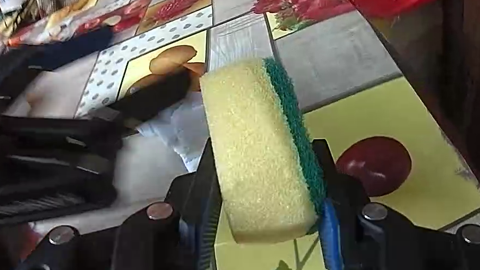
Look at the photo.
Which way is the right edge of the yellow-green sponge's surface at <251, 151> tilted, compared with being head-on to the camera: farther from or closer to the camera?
closer to the camera
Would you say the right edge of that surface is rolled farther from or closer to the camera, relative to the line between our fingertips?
closer to the camera
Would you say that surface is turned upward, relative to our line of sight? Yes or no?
yes
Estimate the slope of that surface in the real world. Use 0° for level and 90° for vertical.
21 degrees
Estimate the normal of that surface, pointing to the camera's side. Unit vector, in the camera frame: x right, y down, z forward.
x=-0.30, y=-0.32, z=-0.90
